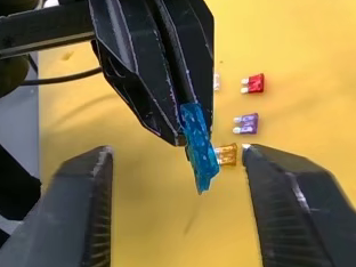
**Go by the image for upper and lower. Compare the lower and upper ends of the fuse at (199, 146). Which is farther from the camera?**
upper

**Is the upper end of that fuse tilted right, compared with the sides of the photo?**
no

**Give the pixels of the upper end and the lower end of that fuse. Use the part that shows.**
(189, 103) and (210, 190)

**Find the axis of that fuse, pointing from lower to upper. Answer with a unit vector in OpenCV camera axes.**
[-0.22, -0.95, 0.20]

